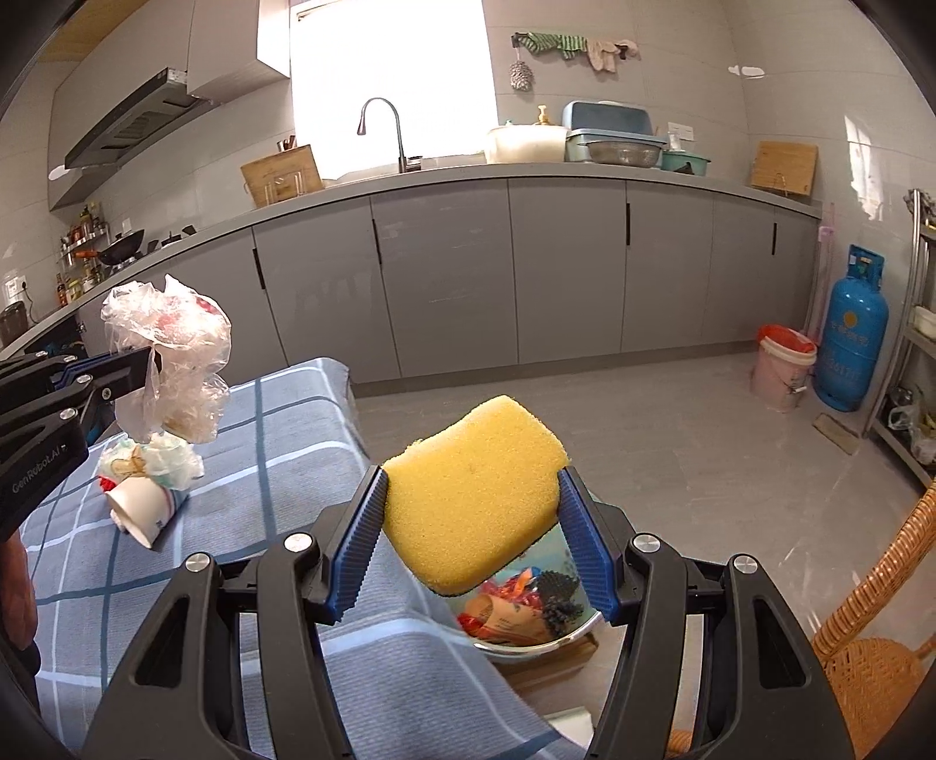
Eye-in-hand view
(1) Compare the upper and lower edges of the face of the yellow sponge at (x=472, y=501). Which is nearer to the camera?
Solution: Lower.
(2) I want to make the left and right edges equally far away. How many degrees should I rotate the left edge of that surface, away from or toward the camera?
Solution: Turn it 2° toward the camera.
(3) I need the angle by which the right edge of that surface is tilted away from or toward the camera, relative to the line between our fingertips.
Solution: 3° toward.
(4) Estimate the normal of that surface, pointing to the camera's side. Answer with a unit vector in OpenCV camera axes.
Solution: (-0.04, -0.66, -0.75)
